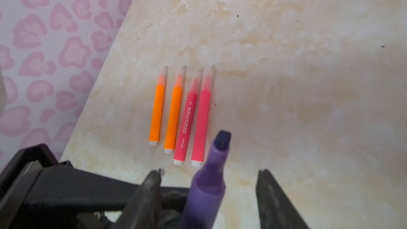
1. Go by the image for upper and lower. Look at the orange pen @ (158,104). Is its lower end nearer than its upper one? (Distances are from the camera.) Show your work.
Ends: lower (152,145); upper (163,65)
Axis, upper to lower (right, down, forward): (-0.02, 0.94, -0.34)
Result: Yes.
